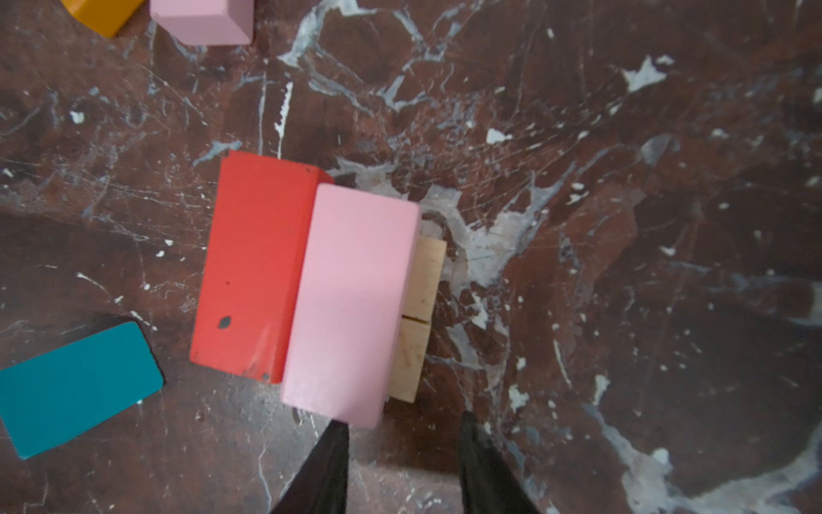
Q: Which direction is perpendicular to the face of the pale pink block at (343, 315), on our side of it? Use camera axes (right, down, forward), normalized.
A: [-0.06, 0.02, -1.00]
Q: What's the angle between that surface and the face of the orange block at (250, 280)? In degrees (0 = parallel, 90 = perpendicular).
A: 1°
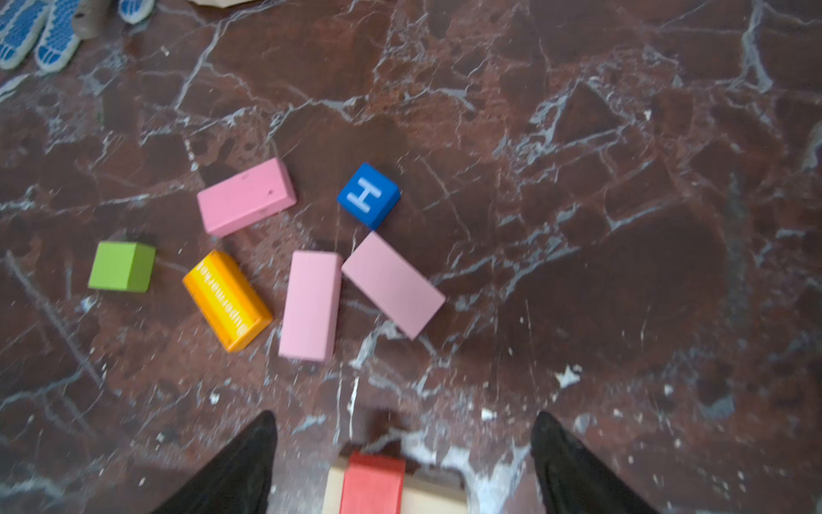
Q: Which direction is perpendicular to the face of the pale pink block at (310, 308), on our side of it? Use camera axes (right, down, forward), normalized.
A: [-0.09, -0.19, -0.98]
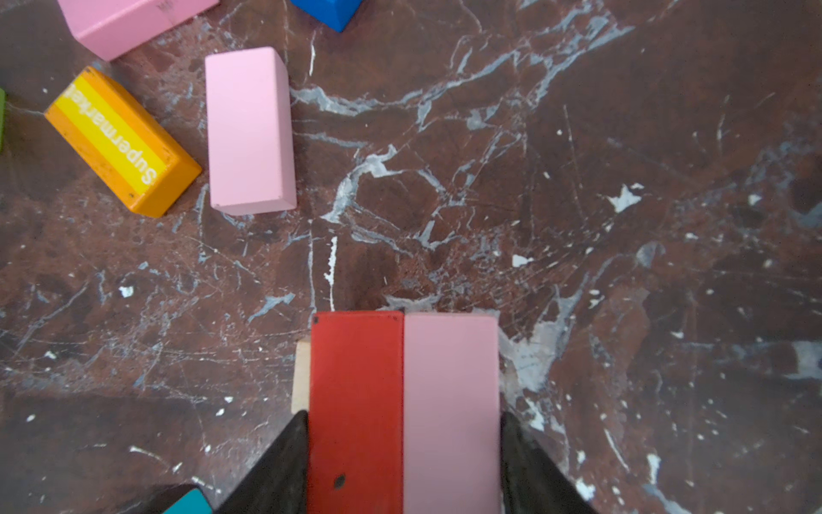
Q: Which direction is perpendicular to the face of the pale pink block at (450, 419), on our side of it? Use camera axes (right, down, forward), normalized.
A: [0.02, -0.14, -0.99]
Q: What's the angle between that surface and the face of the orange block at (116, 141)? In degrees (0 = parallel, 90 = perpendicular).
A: 4°
